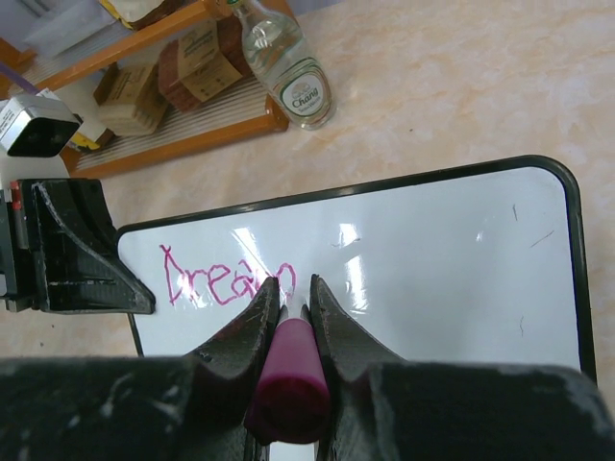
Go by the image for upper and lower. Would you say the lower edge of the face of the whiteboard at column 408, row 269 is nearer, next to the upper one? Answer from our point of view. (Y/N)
N
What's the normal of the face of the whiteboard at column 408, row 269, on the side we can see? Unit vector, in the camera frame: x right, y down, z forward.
[-0.38, 0.16, -0.91]
